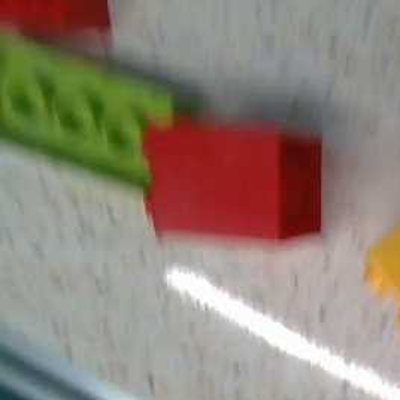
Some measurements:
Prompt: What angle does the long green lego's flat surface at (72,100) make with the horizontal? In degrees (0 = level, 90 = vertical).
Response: 1 degree

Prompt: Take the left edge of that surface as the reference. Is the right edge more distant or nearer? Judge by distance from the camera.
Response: nearer

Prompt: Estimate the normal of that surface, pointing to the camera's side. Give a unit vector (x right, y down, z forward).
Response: x=-0.52, y=0.05, z=-0.85

